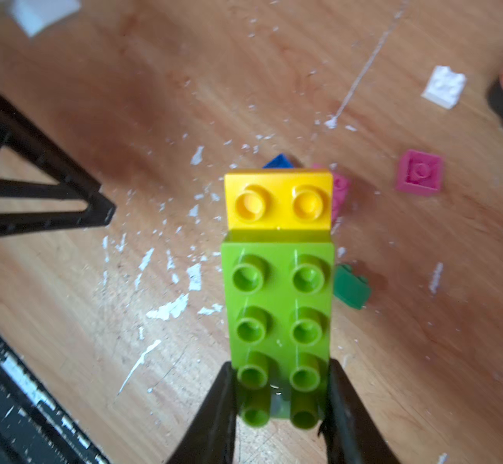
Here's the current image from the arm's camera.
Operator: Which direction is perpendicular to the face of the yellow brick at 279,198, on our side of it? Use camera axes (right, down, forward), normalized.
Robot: (-0.17, 0.27, -0.95)
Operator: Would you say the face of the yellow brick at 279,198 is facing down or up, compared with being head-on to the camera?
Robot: down
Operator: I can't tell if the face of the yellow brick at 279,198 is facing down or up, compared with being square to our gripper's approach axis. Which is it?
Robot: up
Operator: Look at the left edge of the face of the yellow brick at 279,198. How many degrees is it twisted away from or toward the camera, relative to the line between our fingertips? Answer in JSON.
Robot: {"direction": "away", "degrees": 3}
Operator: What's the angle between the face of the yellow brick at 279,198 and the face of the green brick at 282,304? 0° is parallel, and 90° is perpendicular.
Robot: 2 deg
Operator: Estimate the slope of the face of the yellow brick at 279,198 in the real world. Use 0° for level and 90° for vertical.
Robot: 25 deg
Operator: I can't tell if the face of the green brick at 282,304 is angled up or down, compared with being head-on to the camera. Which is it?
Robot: down
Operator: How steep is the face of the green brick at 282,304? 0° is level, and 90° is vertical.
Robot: 26 deg
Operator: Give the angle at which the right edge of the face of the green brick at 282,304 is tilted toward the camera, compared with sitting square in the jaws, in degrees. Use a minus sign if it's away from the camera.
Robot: 1
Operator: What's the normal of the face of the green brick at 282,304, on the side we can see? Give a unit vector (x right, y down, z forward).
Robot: (-0.14, 0.28, -0.95)
